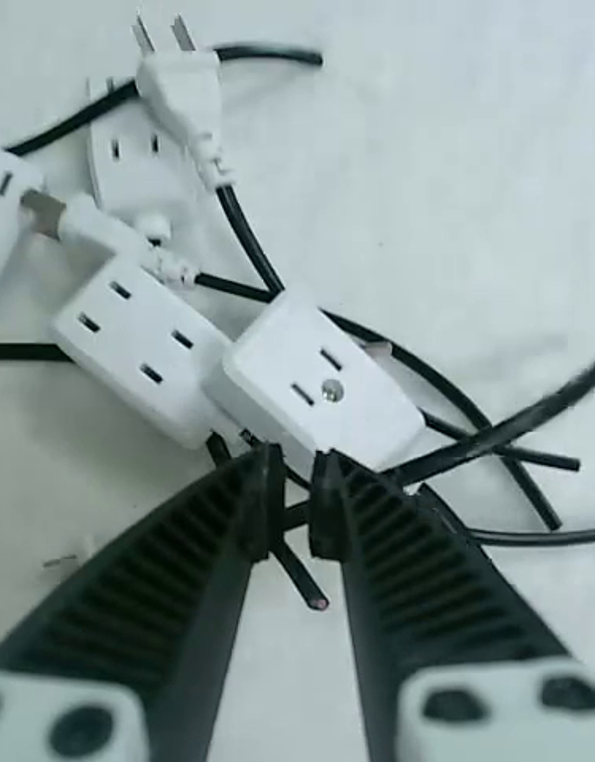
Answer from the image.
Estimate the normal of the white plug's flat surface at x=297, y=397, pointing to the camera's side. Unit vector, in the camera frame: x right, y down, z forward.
(0.21, -0.25, -0.94)

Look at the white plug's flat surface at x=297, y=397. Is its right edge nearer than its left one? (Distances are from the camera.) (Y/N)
N

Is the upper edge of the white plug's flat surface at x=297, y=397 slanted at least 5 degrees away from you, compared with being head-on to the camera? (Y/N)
Y

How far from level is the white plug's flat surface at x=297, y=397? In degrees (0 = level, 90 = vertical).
16 degrees

